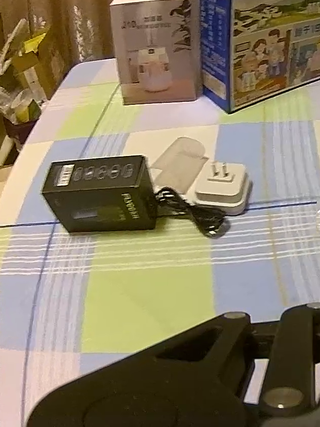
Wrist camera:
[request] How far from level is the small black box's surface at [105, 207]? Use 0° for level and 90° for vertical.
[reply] 85 deg
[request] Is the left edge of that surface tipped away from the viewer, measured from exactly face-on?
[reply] yes
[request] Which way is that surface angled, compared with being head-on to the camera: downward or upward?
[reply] down
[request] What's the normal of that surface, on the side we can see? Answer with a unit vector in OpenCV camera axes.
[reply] [-0.11, 0.79, -0.60]
